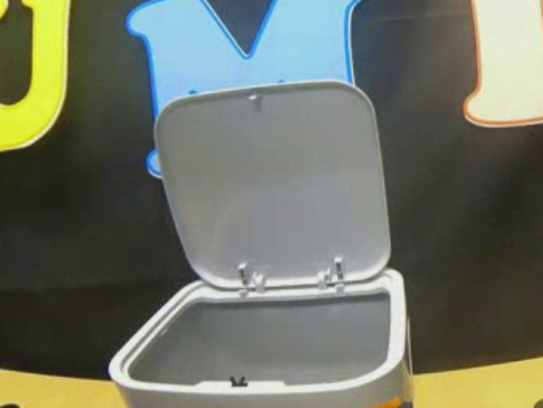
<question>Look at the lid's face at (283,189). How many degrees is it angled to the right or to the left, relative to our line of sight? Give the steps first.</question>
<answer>Normal (right, down, forward): [-0.20, 0.35, -0.91]
Result: 11° to the left.</answer>
